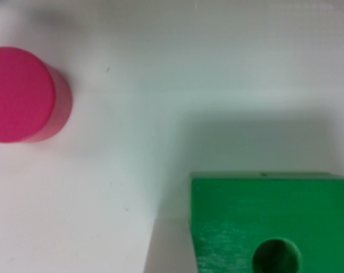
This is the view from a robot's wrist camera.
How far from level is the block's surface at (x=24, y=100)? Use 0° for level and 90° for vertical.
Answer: 2 deg.
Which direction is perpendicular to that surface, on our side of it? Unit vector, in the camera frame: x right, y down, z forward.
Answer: [0.04, 0.01, -1.00]
